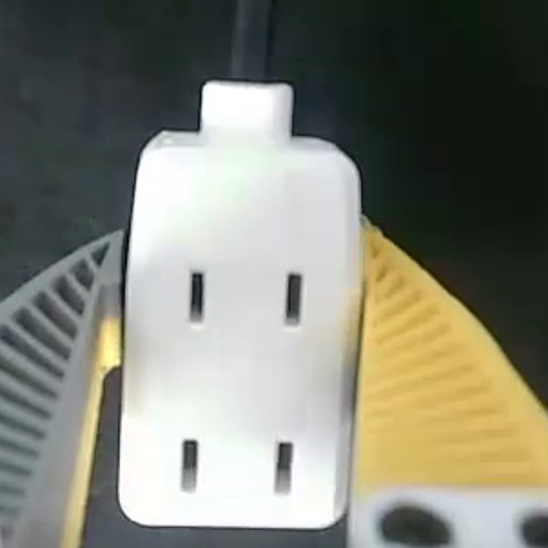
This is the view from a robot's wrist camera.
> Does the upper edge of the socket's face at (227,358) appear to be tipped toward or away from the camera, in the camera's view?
toward the camera
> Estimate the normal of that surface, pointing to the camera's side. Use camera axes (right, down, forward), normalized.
[0.03, 0.29, -0.96]
